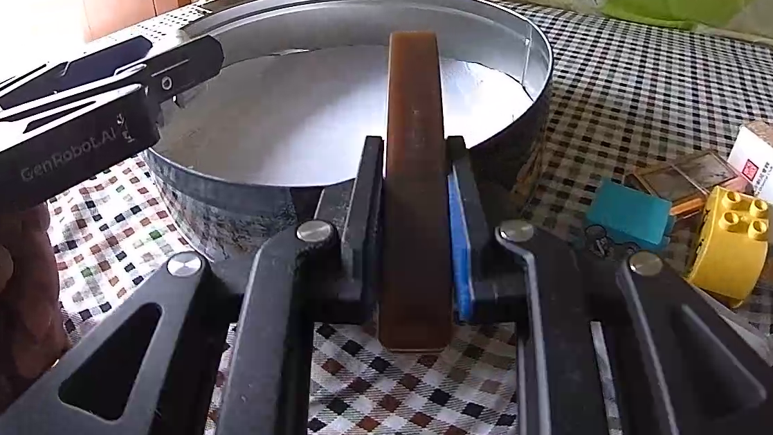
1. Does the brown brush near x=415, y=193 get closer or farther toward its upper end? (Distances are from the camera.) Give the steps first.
Ends: upper x=414, y=32; lower x=415, y=351
Axis, lower to upper (right, down, forward): (0.04, -0.92, 0.40)
Result: farther
